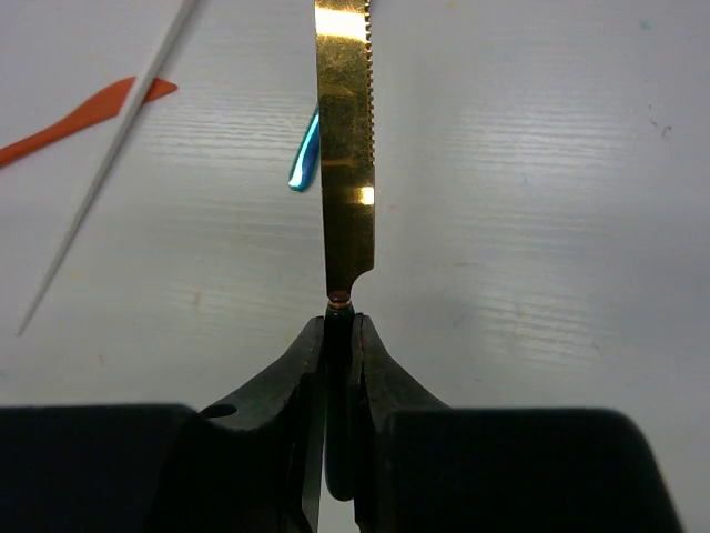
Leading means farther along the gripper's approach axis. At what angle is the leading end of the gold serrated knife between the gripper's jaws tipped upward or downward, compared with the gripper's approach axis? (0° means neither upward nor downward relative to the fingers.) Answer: Upward by 68°.
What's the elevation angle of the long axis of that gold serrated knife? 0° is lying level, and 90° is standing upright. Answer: 17°.
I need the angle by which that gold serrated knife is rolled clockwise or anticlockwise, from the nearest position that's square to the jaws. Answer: 0°.
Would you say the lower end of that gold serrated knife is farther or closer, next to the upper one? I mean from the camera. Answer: Farther.
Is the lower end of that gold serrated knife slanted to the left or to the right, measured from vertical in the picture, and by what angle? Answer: To the right by 2°.
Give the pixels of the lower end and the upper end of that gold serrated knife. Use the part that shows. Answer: [352, 307] and [343, 0]
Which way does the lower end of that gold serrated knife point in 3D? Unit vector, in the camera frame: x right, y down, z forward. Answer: [0.02, 0.89, 0.46]
